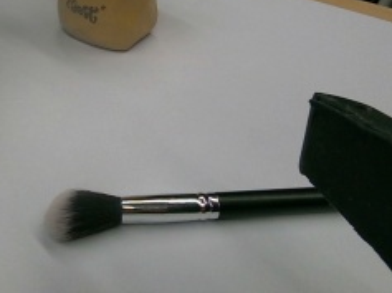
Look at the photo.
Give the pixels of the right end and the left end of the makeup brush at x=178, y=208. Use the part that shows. x=326, y=197 and x=45, y=217
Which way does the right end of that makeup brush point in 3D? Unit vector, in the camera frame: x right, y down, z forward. (0.95, -0.06, 0.31)
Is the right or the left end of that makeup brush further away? Right
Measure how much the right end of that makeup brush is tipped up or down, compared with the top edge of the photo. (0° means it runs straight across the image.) Up by 4°
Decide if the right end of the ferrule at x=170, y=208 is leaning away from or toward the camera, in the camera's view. Away
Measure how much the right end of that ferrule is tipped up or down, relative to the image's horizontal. Up by 3°
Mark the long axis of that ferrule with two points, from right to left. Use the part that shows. x=220, y=205 and x=122, y=211
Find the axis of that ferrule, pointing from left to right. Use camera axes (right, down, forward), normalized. (0.96, -0.06, 0.28)
